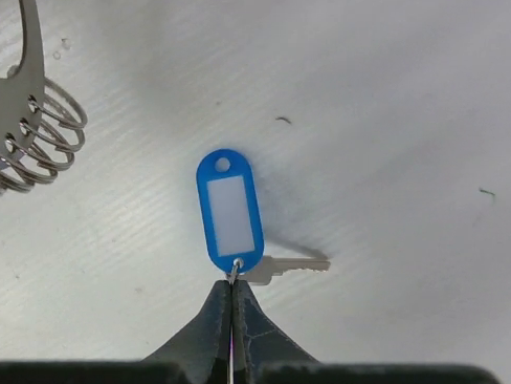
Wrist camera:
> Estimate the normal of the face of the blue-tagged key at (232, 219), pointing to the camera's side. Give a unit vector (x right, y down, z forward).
x=0.12, y=0.01, z=-0.99
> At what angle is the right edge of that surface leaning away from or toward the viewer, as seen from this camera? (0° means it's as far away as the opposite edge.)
Away by 4 deg.
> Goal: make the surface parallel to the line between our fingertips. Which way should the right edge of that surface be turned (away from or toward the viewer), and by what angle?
Turn it toward the viewer by 4 deg.
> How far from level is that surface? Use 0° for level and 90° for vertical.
19 deg.
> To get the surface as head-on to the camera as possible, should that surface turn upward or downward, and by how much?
Turn it up by 5 deg.
